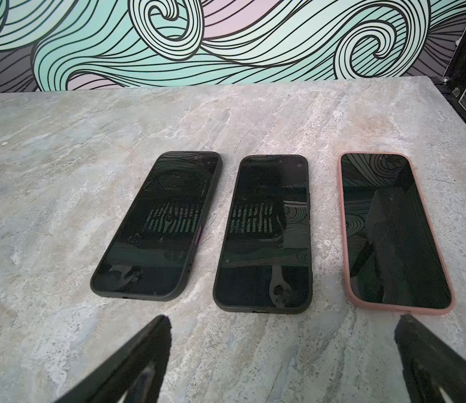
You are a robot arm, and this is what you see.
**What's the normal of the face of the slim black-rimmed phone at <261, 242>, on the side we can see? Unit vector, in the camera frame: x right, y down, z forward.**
[-0.22, -0.62, -0.75]

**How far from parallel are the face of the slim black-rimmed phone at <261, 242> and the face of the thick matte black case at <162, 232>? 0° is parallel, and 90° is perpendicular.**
3°

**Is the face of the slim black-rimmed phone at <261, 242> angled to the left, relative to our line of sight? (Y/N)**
Y

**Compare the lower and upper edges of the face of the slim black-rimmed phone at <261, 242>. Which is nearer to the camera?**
lower

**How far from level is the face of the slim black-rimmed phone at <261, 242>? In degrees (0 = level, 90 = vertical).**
1°

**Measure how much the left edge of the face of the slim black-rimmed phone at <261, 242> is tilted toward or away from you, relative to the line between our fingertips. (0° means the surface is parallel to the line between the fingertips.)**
away by 4°

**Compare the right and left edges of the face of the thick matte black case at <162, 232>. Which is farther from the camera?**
left

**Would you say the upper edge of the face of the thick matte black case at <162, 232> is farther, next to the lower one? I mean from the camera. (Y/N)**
Y

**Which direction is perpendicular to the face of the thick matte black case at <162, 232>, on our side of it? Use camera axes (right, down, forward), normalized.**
[-0.18, -0.62, -0.76]

